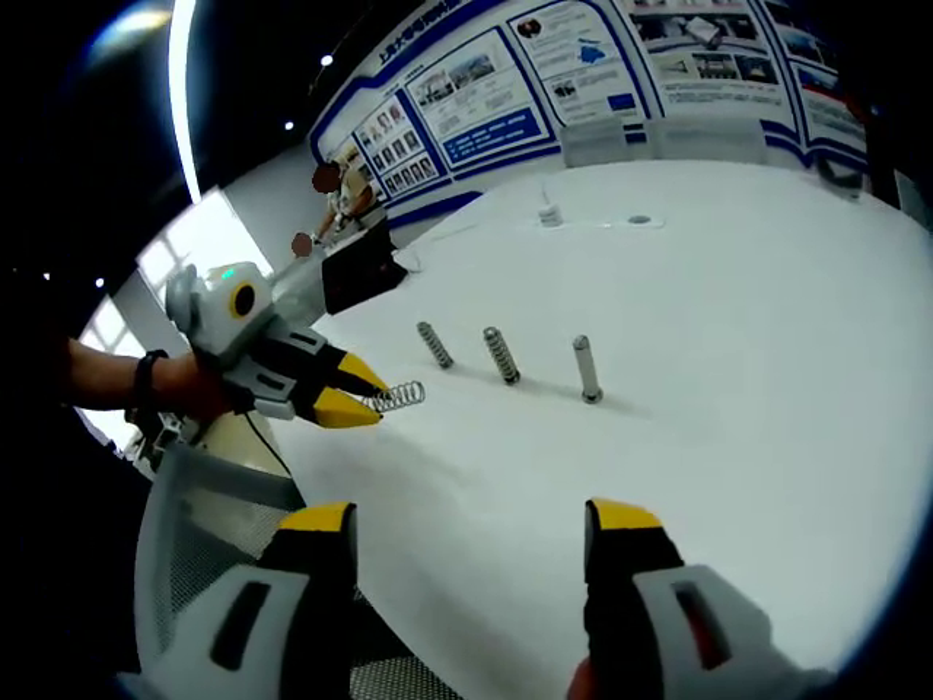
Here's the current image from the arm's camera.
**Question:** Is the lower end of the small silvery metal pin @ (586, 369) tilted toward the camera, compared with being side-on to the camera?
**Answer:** no

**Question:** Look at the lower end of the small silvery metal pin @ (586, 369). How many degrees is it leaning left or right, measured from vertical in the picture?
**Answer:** right by 13°

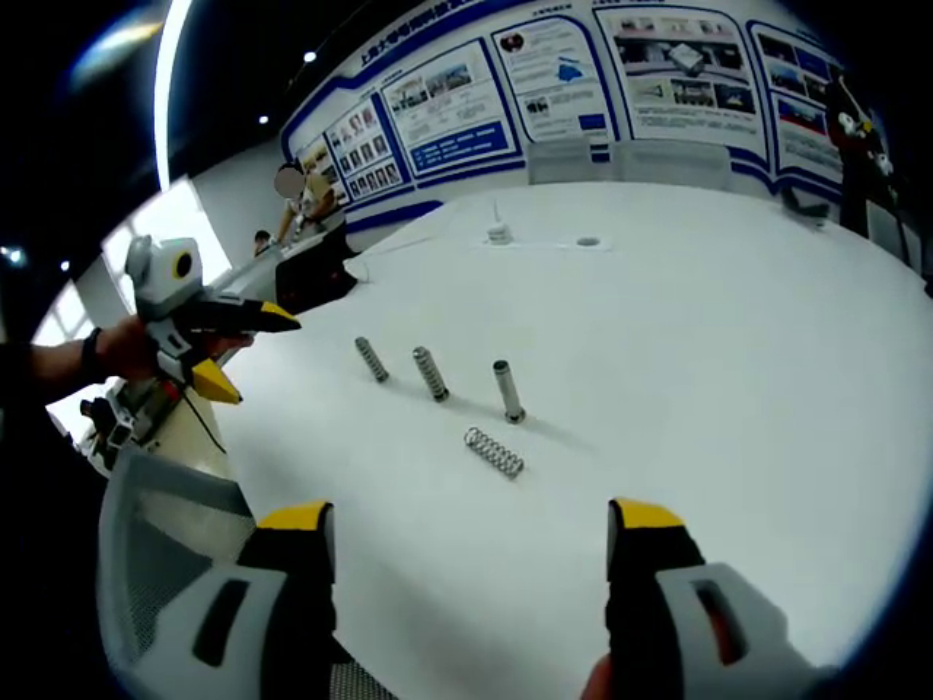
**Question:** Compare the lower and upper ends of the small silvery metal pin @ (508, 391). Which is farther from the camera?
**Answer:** lower

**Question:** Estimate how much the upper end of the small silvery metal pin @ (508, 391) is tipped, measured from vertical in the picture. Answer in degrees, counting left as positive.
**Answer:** 17

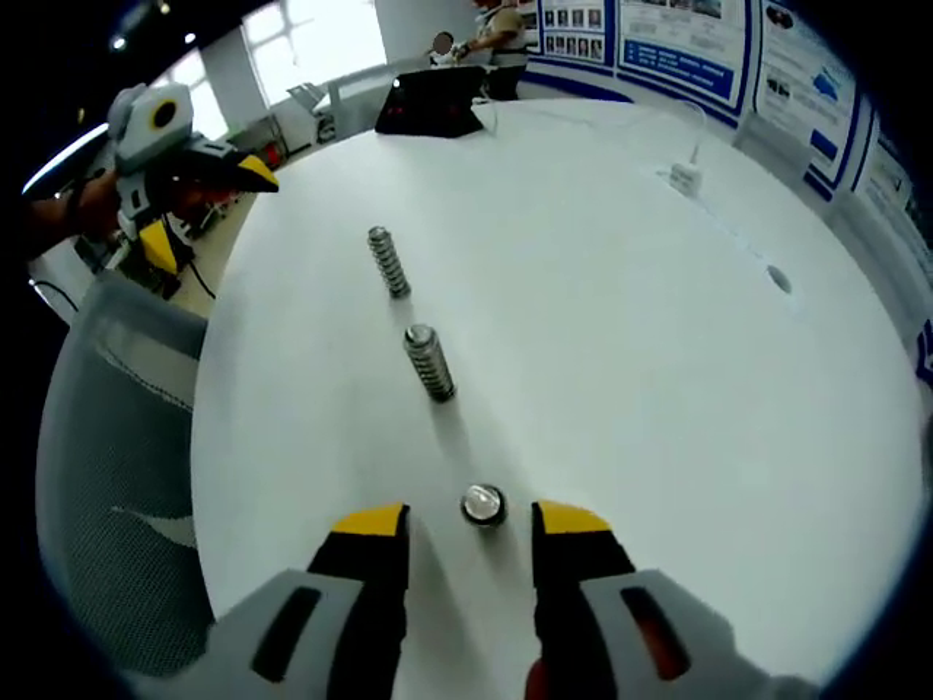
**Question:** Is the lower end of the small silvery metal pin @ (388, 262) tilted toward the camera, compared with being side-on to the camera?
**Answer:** no

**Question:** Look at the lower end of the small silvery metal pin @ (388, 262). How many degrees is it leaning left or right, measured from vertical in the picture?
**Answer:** right by 22°

